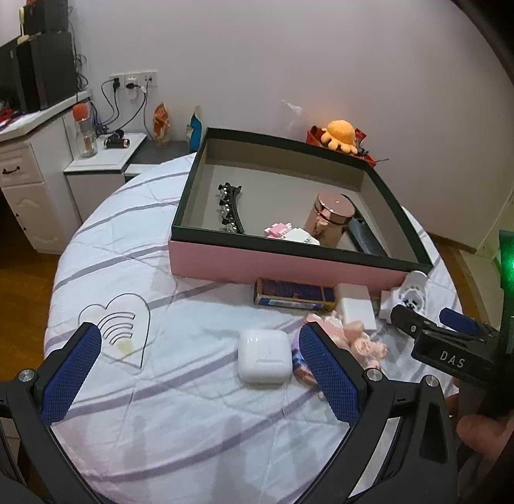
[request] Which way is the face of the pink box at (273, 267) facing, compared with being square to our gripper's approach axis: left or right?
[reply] left
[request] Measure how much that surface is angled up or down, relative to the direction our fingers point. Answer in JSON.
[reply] {"direction": "down", "degrees": 31}
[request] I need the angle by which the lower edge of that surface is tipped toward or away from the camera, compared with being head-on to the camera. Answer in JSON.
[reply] {"direction": "away", "degrees": 49}
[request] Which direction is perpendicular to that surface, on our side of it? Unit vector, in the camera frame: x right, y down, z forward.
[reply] [0.03, 0.70, -0.71]
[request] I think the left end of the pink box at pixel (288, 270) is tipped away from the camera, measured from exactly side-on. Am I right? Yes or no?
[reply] no
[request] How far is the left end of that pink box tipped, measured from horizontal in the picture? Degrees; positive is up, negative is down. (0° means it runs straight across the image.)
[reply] 5
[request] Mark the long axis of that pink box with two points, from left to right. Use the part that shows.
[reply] (167, 259) and (405, 279)
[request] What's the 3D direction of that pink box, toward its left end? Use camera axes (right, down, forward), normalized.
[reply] [-0.99, -0.09, -0.13]
